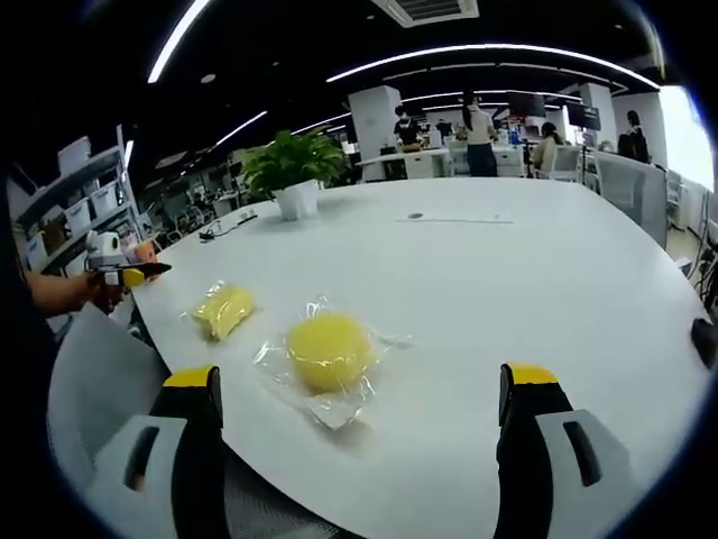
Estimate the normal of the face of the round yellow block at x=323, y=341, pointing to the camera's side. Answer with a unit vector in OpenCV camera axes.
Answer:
[-0.26, -0.81, -0.53]
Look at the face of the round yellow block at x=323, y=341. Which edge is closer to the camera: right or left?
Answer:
right
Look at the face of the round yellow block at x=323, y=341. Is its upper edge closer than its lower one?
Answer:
no
